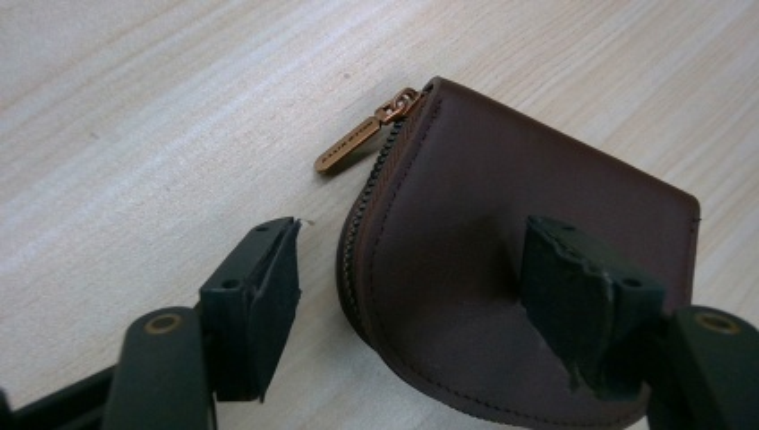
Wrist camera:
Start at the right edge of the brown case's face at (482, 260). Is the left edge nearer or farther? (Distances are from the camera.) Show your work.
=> Normal (right, down, forward): [0.23, -0.06, -0.97]
Result: nearer
